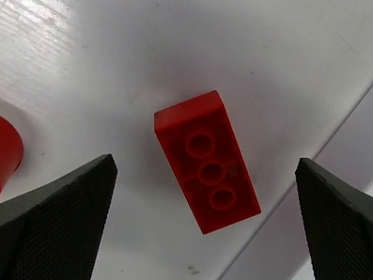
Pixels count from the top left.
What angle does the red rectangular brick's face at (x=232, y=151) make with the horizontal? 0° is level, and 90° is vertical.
0°
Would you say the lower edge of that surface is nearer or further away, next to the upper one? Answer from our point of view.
further away
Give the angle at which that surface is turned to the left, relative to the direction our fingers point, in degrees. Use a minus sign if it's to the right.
-10
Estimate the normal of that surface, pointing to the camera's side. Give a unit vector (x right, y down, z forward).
[0.07, 0.45, -0.89]
